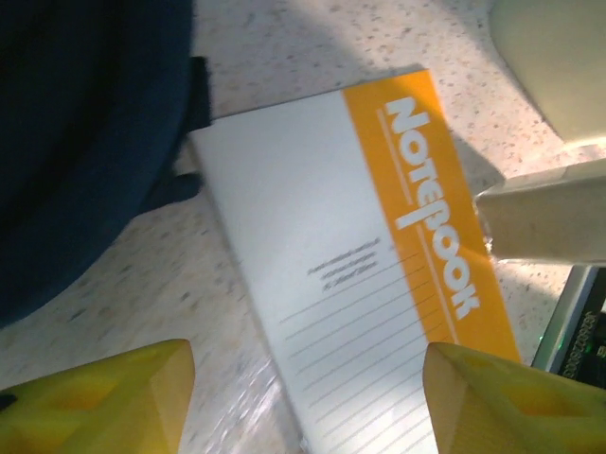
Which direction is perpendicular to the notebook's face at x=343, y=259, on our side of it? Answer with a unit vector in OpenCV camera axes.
x=0.39, y=-0.06, z=-0.92

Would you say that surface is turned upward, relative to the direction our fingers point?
Yep.

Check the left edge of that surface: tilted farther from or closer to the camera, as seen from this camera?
Closer.

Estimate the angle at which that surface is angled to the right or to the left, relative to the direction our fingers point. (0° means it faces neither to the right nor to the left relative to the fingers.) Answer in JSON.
{"direction": "right", "degrees": 28}

